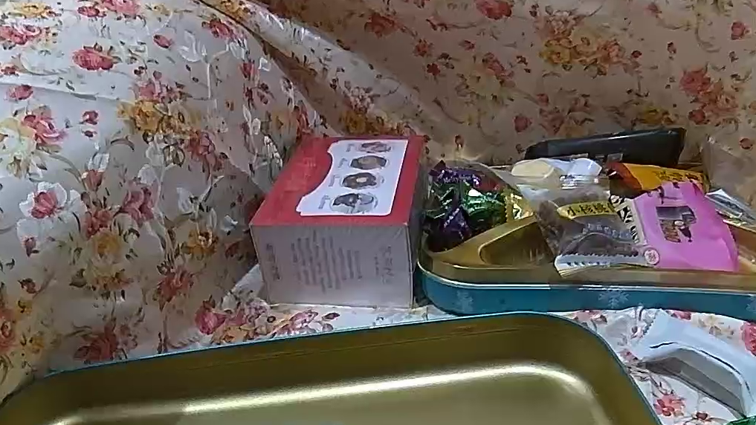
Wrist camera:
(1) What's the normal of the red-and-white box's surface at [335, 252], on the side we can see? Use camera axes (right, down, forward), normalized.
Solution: [-0.15, 0.45, -0.88]
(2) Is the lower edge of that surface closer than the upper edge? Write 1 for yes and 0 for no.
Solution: 0
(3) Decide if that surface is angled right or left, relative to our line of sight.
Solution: left
